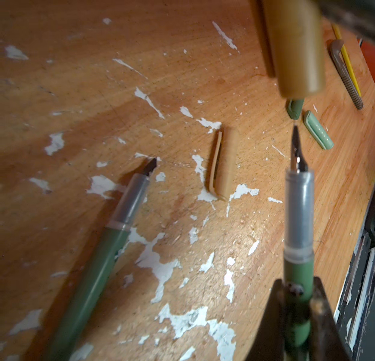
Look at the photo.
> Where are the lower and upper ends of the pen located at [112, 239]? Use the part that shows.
[55, 360] and [151, 156]
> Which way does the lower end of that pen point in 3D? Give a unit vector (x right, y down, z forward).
x=-0.32, y=0.92, z=-0.24
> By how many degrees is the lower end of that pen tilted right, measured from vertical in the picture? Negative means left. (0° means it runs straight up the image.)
-25
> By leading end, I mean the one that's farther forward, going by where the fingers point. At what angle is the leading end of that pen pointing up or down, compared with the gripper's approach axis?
41° up.
